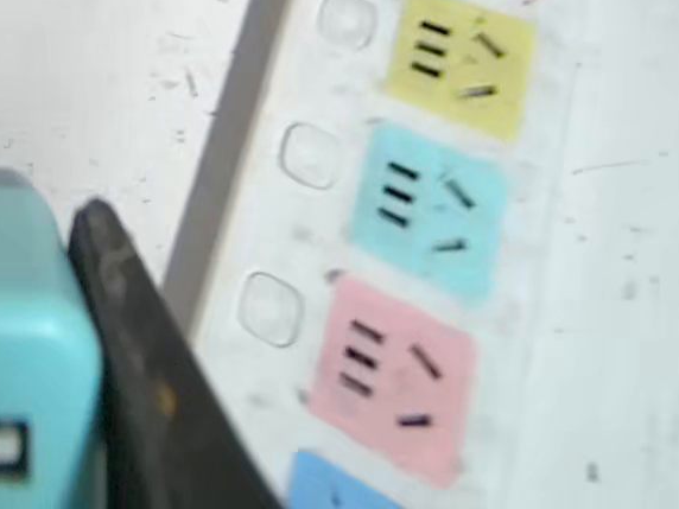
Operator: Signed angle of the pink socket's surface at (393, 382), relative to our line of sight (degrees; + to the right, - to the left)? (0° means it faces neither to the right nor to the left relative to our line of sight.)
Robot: 5
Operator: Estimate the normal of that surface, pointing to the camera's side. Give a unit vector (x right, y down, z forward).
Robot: [0.05, -0.06, -1.00]
